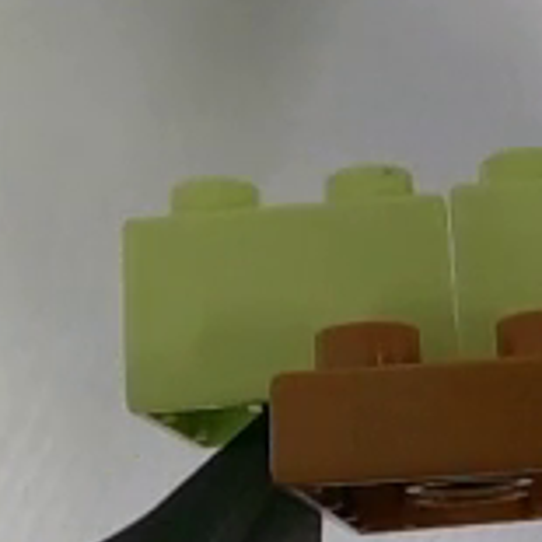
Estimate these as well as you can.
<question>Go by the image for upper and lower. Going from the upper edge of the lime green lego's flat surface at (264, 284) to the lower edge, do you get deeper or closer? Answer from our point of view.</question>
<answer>closer</answer>
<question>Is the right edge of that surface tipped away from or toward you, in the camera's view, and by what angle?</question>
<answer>toward me by 10 degrees</answer>
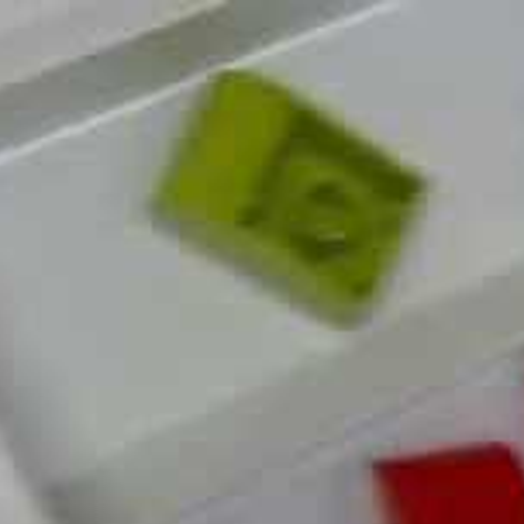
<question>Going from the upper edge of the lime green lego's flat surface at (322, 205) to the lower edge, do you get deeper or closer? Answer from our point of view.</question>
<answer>closer</answer>
